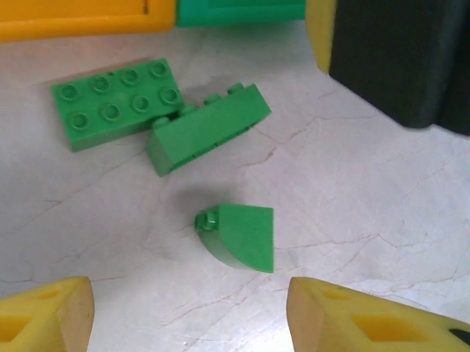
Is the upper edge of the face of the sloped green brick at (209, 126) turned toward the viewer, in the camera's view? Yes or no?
no

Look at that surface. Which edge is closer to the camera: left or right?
left

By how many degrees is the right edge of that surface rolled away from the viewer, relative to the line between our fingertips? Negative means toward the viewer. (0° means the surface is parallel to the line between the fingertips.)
16

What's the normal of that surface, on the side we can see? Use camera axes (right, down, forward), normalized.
x=0.39, y=-0.18, z=-0.90

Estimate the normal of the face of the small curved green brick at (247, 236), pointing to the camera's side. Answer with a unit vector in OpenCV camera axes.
x=0.38, y=-0.20, z=-0.91

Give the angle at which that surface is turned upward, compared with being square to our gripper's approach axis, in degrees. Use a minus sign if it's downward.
39

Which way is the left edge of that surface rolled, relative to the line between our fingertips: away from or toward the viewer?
toward

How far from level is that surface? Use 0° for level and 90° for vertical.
1 degree

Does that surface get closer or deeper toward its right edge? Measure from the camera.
deeper

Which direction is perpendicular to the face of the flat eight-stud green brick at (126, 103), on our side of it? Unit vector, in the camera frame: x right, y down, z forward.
x=0.38, y=-0.22, z=-0.90

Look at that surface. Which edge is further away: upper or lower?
upper

